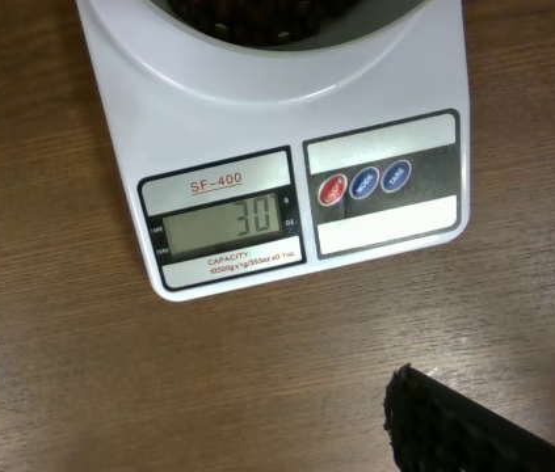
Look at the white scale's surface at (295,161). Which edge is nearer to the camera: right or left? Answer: The left edge.
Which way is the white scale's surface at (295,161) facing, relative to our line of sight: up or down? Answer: Down.
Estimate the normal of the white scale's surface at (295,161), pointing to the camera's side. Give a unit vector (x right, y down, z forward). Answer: (0.22, 0.31, -0.93)
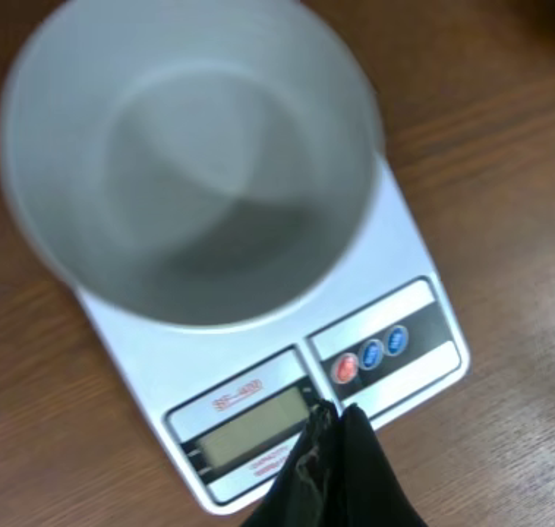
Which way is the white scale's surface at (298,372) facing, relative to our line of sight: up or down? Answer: Down.
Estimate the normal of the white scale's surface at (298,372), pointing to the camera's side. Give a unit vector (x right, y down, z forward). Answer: (0.11, 0.10, -0.99)
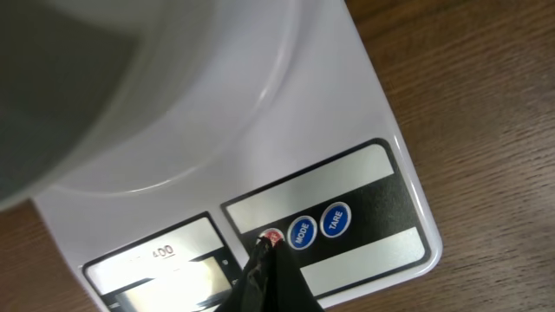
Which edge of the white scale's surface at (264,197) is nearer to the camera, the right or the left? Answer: The right edge.
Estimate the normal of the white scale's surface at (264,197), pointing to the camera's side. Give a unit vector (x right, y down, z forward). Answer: (-0.09, 0.22, -0.97)
